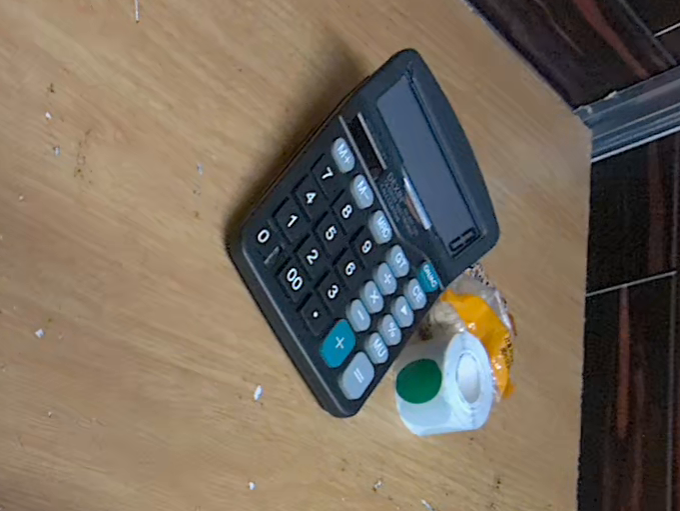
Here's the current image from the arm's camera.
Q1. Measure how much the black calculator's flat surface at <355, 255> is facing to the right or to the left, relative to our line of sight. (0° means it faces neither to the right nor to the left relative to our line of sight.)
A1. 53° to the right.

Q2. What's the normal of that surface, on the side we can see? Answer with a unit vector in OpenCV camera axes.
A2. x=0.77, y=-0.18, z=-0.61

